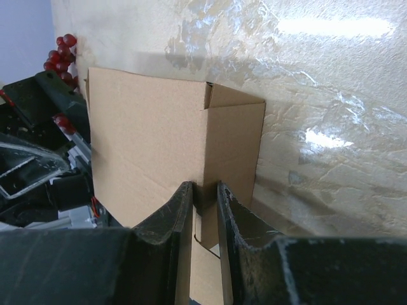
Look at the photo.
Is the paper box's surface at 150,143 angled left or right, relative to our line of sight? left
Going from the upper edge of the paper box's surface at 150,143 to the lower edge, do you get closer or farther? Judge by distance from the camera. farther
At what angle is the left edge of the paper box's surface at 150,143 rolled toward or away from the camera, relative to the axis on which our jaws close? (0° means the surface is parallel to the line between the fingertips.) 47° away
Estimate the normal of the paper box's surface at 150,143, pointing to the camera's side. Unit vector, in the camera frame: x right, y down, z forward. [-0.75, 0.15, -0.65]
